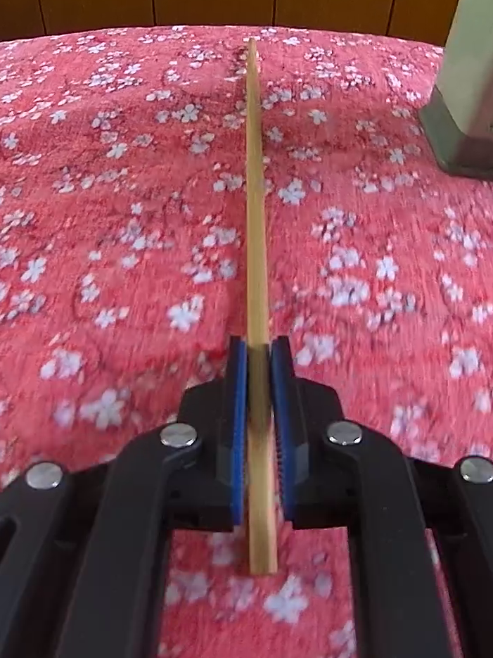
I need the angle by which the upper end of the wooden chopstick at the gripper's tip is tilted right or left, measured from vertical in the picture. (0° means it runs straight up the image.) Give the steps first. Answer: Ends: upper (251,38); lower (262,574)
Result: left by 1 degree
